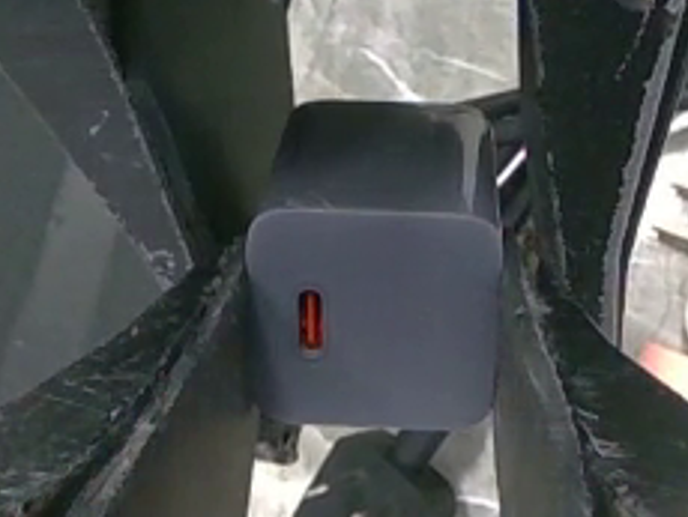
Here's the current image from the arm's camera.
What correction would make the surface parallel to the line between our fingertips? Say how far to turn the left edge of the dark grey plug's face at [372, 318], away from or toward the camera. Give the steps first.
Normal (right, down, forward): (-0.07, 0.46, -0.88)
Line between the fingertips: (1.00, 0.01, -0.07)
Result: 0°
